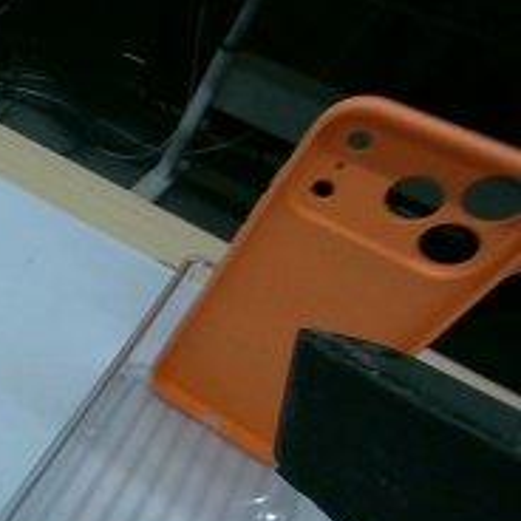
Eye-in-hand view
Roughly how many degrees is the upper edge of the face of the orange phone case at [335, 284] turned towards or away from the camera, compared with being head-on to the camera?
towards by 24 degrees
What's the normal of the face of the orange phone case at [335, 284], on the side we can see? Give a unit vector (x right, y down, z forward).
[-0.19, 0.37, -0.91]
